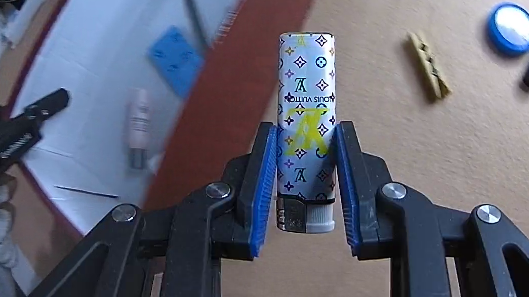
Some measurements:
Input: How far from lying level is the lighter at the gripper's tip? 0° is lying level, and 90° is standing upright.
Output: 12°.
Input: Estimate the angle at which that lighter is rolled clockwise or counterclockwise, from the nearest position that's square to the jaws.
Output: 1° CW.
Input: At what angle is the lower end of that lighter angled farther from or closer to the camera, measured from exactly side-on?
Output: 1° farther.
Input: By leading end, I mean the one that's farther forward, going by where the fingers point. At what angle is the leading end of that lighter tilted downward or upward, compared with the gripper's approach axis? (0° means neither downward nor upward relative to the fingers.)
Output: 60° up.
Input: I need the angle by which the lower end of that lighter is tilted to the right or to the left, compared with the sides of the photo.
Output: 1° left.
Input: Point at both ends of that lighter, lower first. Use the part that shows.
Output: (305,232) and (307,33)
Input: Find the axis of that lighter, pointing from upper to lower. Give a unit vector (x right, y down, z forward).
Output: x=-0.03, y=1.00, z=0.06
